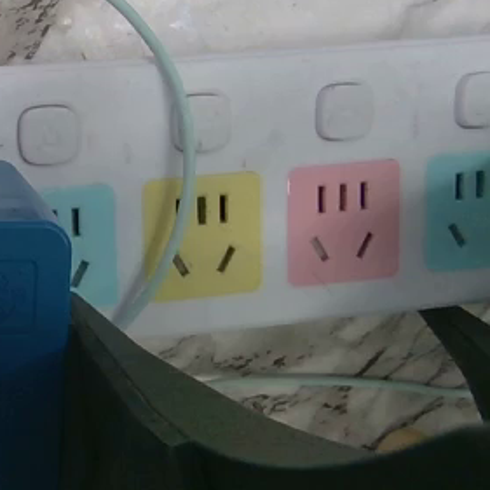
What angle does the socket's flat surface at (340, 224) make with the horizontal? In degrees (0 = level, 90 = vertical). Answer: 1°
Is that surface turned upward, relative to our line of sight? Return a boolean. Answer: false
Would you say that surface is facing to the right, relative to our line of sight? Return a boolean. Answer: true
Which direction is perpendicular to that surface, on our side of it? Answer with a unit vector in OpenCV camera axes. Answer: (0.46, 0.17, -0.87)
